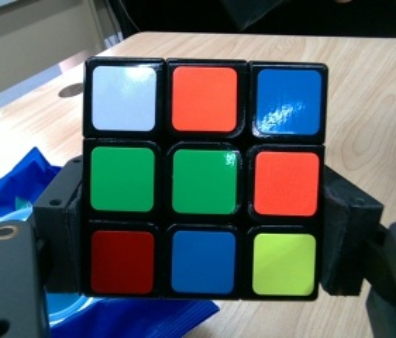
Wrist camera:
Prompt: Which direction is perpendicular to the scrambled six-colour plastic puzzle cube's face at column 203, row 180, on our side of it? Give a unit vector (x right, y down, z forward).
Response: (0.09, 0.03, -1.00)

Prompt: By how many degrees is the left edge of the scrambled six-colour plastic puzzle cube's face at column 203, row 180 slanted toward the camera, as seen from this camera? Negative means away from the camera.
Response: 6

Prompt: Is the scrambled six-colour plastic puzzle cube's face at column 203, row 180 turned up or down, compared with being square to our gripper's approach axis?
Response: Up

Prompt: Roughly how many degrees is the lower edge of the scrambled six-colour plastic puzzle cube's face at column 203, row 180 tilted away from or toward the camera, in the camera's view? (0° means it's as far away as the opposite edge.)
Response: 4° away

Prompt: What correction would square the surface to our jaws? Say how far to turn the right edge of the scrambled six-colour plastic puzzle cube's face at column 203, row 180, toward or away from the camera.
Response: Turn it 2° away from the camera

